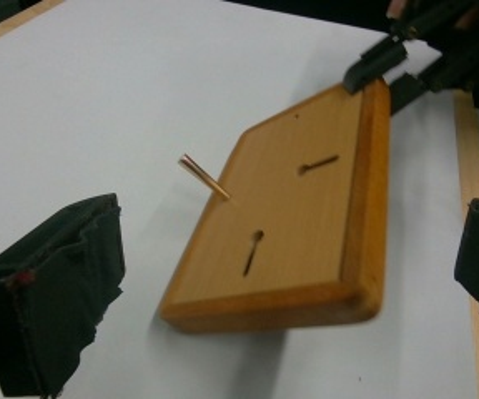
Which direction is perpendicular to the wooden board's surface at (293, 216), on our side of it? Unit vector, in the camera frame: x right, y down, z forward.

(-0.58, -0.65, -0.49)

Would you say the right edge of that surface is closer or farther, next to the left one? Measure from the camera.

Closer

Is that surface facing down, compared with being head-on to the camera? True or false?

False

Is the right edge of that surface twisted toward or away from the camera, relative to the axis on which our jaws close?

Toward

